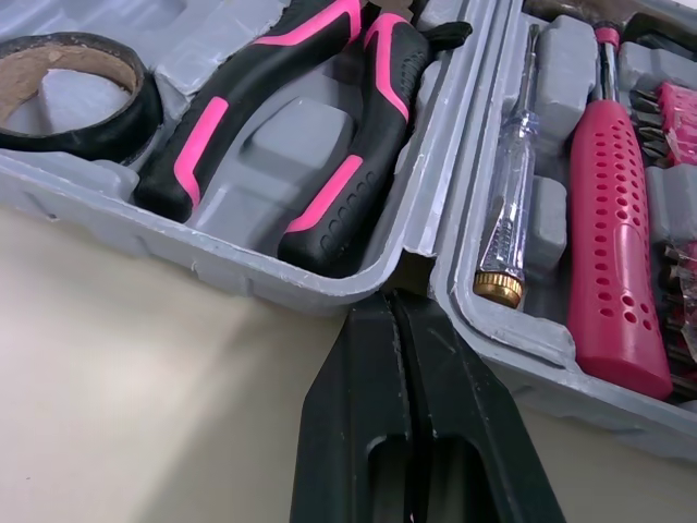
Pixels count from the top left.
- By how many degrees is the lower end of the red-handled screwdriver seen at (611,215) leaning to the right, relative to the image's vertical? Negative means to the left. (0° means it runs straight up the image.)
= 3
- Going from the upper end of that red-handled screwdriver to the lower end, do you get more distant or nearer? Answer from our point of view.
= Nearer.
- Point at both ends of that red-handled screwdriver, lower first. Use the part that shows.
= (621,395) and (599,26)
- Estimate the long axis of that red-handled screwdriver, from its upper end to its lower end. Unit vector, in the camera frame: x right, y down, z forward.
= (-0.30, 0.78, -0.54)
